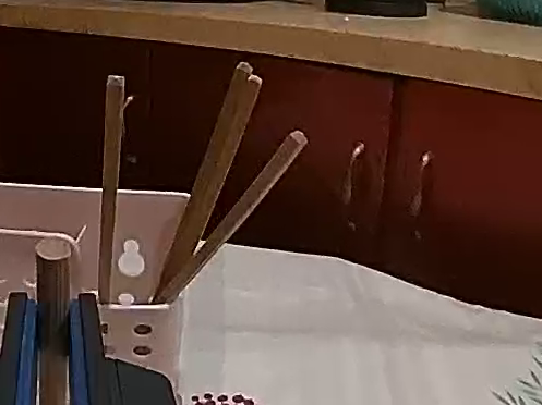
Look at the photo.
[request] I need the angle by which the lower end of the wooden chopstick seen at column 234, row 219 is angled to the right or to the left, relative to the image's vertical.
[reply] Left by 39°
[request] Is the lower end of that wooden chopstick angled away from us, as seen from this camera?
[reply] Yes
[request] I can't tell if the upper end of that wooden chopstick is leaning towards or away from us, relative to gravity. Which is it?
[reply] Towards
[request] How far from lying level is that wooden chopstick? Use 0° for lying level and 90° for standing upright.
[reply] 55°
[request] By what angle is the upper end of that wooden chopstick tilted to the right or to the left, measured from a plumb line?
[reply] Right by 29°
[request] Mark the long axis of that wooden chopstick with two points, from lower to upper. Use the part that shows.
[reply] column 162, row 303 and column 303, row 133
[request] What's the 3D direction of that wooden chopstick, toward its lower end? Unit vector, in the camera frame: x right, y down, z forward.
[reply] (-0.51, 0.60, 0.62)
